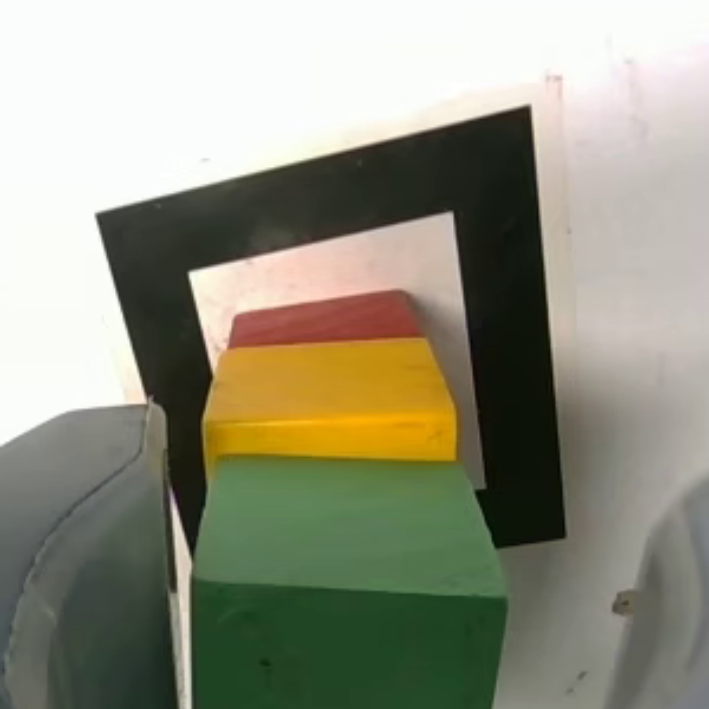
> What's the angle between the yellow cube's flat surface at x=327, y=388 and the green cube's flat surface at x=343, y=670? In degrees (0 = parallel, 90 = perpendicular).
84 deg
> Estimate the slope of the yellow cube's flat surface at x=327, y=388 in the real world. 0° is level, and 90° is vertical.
89 deg
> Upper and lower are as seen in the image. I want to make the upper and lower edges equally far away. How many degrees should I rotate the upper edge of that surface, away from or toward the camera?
Turn it 70 deg toward the camera
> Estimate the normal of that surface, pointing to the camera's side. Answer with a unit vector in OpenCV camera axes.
(-0.05, -0.95, -0.30)
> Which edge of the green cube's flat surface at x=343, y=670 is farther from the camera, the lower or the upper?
Lower
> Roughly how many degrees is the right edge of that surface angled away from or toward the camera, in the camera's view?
1 deg away
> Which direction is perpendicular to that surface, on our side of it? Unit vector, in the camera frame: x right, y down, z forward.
(0.03, 0.20, -0.98)
